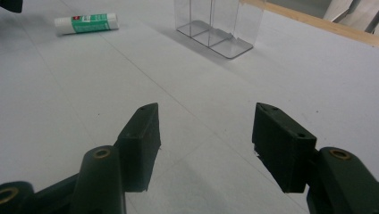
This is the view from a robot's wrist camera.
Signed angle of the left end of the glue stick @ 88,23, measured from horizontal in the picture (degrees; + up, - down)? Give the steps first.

Ends: left 55,27; right 117,20
Result: -6

